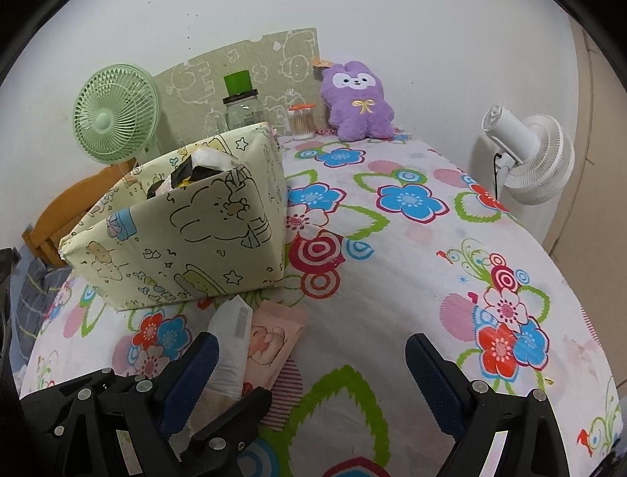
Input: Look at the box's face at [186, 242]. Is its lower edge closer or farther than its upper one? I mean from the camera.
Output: Farther
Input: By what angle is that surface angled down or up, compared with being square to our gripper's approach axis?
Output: 30° down
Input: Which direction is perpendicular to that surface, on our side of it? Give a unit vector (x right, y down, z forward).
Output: (0.11, 0.61, -0.78)
